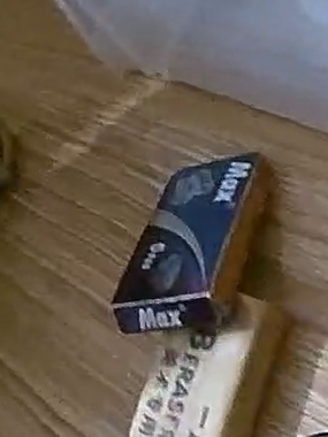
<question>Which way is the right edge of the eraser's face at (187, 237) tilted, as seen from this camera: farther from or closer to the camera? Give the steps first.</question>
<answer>Normal (right, down, forward): (-0.45, -0.74, -0.50)
Result: closer</answer>
